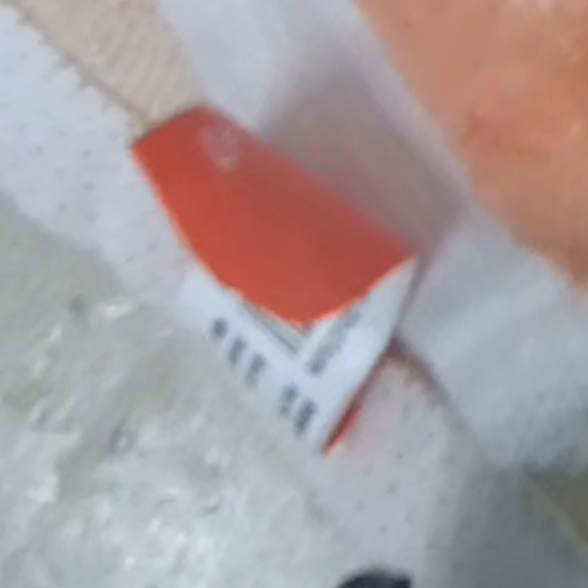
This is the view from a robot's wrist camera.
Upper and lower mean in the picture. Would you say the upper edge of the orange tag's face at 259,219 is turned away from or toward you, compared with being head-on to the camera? away from me
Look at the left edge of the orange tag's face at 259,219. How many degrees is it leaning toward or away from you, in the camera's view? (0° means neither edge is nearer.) 12 degrees away from me
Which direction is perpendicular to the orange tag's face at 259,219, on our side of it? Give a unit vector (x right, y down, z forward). (-0.16, -0.52, -0.84)
